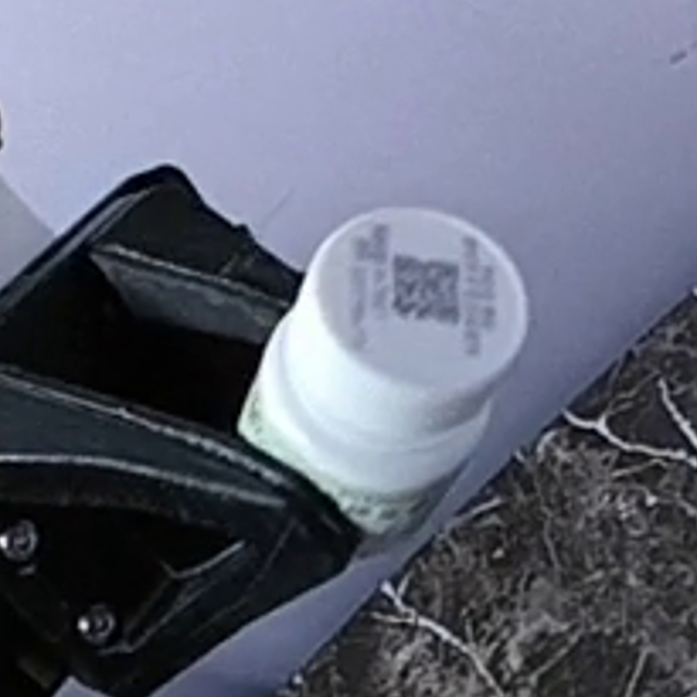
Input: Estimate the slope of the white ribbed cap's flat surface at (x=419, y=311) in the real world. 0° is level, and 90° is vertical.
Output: 58°
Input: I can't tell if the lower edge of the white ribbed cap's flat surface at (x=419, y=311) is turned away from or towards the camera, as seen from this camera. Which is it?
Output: Towards
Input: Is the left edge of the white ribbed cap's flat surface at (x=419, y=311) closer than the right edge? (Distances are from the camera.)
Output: Yes
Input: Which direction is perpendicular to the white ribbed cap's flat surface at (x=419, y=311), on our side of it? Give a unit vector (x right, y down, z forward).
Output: x=0.20, y=-0.47, z=-0.86
